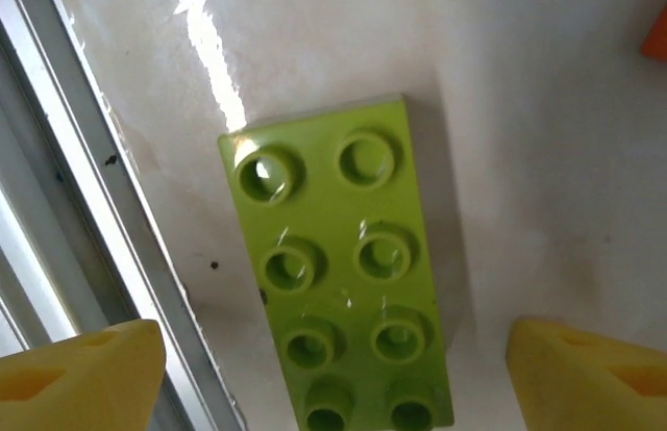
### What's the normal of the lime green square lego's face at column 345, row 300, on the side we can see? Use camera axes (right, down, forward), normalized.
(-0.11, 0.34, -0.93)

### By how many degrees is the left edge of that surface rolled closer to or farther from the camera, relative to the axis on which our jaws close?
Farther by 6°

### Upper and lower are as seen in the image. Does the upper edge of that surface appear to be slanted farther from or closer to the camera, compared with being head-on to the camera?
Closer

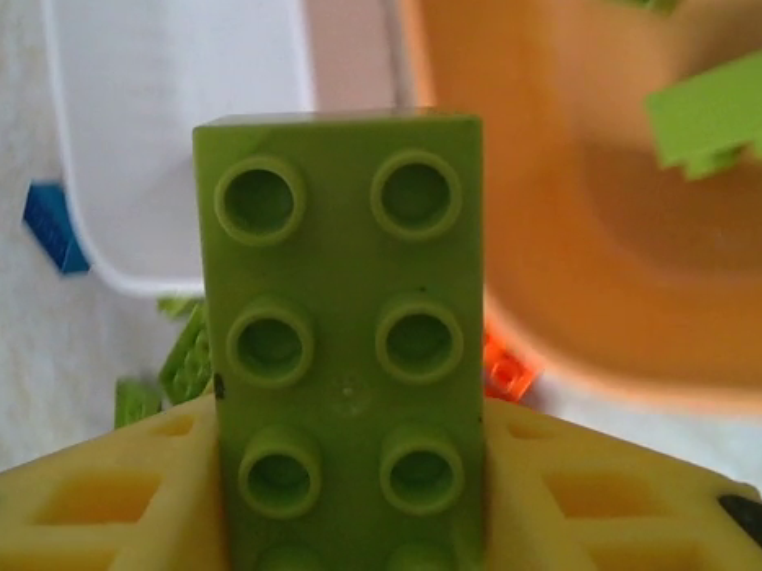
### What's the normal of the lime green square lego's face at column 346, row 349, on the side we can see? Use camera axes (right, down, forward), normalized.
(0.00, 0.28, -0.96)

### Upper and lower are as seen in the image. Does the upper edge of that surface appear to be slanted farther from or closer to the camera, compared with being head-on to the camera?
Closer

